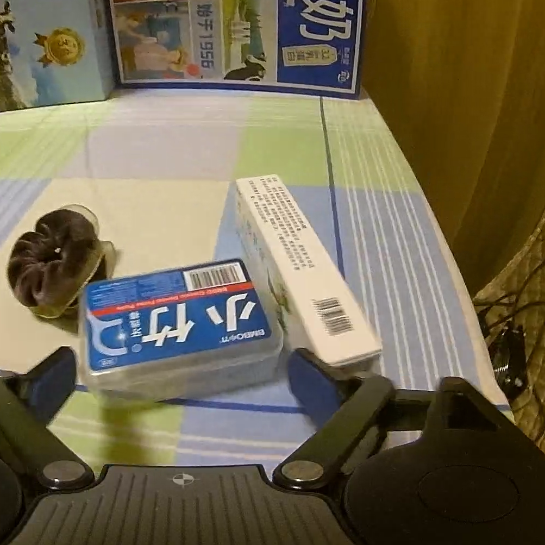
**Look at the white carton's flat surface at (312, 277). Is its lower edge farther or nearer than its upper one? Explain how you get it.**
Normal (right, down, forward): x=0.06, y=-0.69, z=-0.72
Result: Nearer

